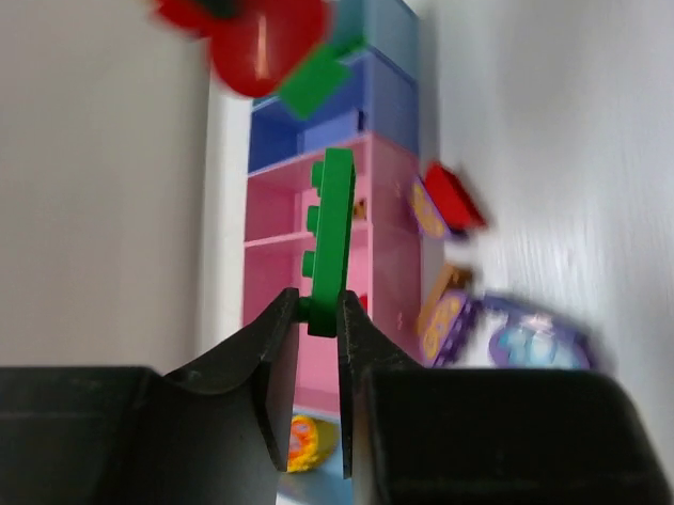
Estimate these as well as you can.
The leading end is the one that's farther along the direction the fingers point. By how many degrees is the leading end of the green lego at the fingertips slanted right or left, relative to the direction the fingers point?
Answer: right by 8 deg
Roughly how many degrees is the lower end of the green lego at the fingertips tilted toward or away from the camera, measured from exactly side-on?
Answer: toward the camera by 6 deg
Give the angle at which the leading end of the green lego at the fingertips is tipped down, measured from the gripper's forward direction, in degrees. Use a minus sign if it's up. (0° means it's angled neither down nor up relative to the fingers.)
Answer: -35
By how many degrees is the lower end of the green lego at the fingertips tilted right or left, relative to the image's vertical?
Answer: left by 7 deg
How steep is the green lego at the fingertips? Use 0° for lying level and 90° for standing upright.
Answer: 1 deg
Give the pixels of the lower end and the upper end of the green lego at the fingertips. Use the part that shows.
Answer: x=318, y=336 and x=341, y=148
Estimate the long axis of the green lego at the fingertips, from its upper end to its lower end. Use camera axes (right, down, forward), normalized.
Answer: (-0.12, 0.99, -0.08)
